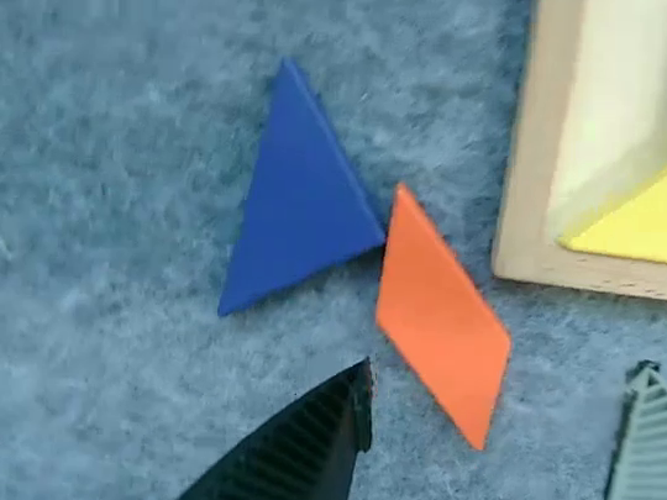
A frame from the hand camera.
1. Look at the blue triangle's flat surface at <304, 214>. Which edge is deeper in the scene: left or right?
the left edge
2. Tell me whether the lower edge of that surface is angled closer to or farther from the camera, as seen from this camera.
farther from the camera
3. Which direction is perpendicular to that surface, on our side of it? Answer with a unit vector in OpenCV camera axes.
[-0.12, 0.27, -0.96]
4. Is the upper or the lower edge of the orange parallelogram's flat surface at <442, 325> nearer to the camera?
the upper edge
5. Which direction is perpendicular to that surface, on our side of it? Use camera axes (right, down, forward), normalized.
[-0.16, 0.21, -0.96]
